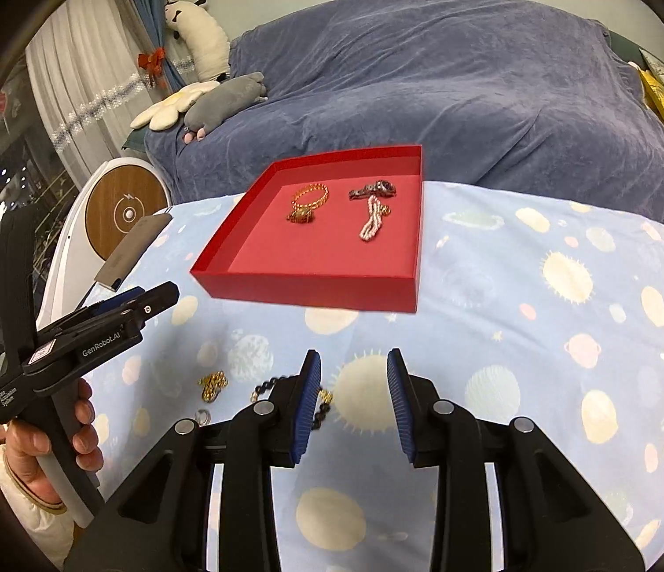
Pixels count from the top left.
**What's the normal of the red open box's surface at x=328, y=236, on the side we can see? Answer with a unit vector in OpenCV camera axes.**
x=-0.27, y=-0.60, z=-0.76

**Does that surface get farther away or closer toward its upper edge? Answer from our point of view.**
farther away

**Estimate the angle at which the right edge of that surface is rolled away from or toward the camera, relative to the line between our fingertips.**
toward the camera by 12 degrees

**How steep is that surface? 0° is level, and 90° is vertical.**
1 degree

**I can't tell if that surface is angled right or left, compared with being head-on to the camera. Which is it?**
left

